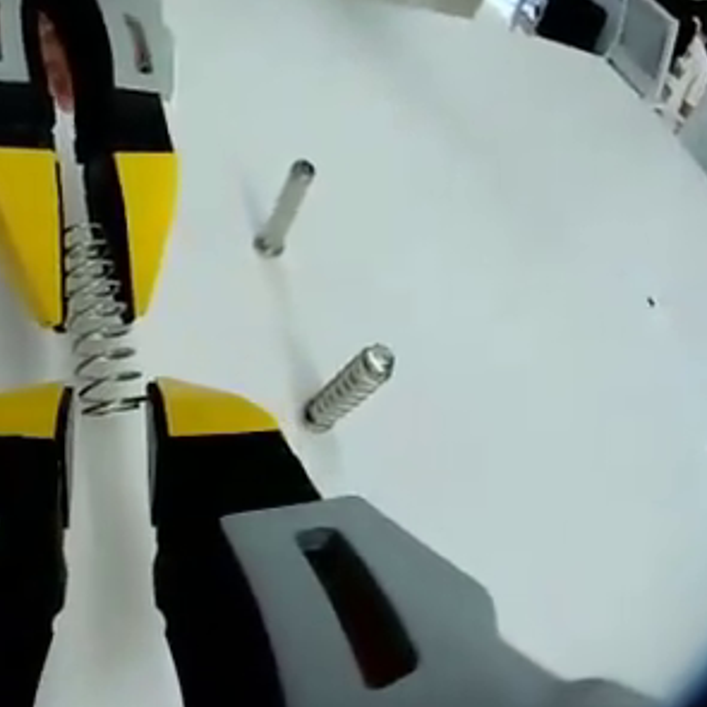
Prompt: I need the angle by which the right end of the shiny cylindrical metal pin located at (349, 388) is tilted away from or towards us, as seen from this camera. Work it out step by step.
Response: Ends: right (390, 350); left (307, 424)
Axis, left to right (right, down, forward): (0.46, -0.46, -0.76)
Result: 53 deg towards us

